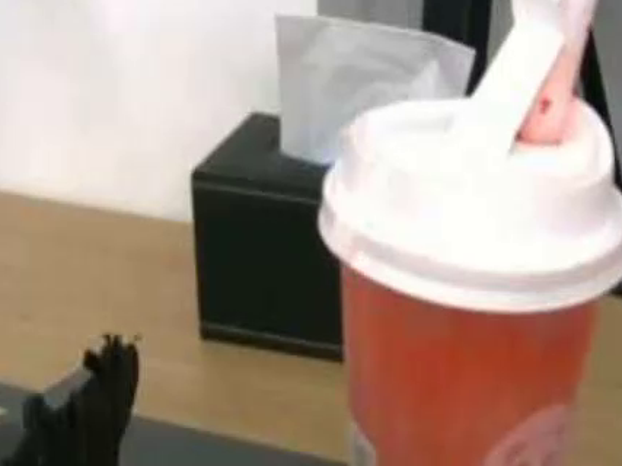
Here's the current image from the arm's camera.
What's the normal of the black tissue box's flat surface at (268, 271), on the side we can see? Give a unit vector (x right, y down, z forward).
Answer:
(-0.35, 0.40, -0.85)
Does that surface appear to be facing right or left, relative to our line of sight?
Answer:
Left
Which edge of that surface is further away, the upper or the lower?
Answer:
Lower
